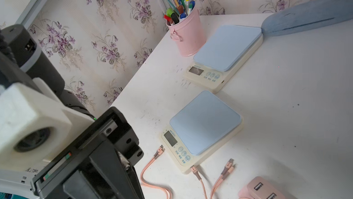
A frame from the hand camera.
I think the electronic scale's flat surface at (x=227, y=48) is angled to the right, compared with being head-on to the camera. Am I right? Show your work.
Normal (right, down, forward): [-0.41, -0.57, -0.71]
Result: No
